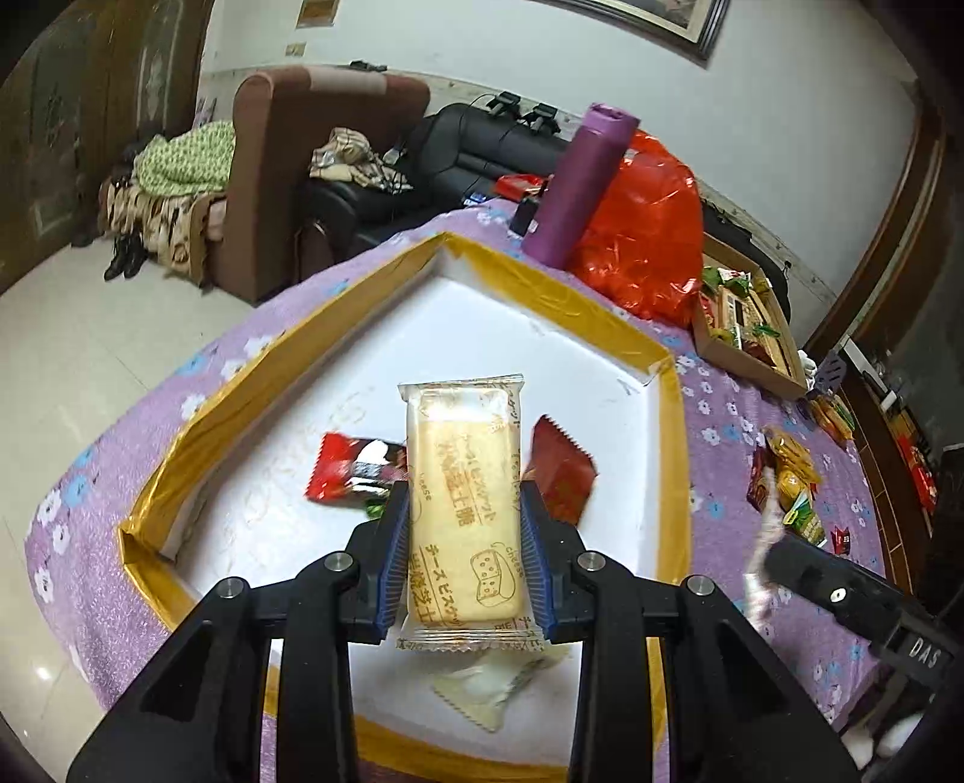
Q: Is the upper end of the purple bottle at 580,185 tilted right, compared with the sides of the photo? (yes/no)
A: Yes.
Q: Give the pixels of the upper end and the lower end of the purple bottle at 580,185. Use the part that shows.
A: 618,107 and 541,264
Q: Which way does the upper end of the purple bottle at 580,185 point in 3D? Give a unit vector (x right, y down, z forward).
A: [0.38, -0.73, -0.57]
